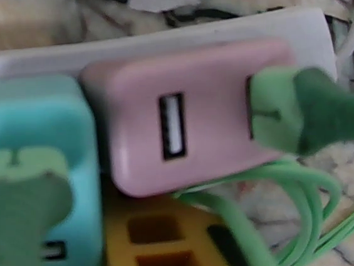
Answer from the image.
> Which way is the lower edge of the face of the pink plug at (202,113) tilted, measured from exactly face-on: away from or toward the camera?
away
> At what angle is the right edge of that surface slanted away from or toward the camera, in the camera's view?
22° away
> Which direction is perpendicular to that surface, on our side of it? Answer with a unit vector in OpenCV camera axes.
x=0.32, y=0.18, z=-0.93
